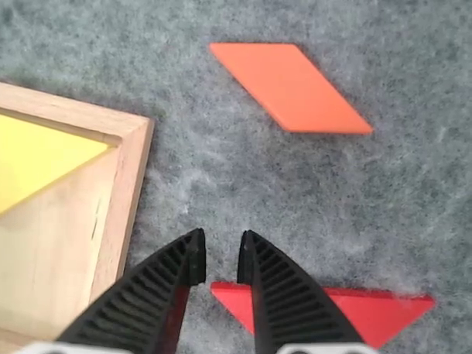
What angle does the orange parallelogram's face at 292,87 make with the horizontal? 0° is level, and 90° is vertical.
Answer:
1 degree
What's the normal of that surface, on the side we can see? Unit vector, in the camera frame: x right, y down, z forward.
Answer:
(-0.02, 0.07, -1.00)
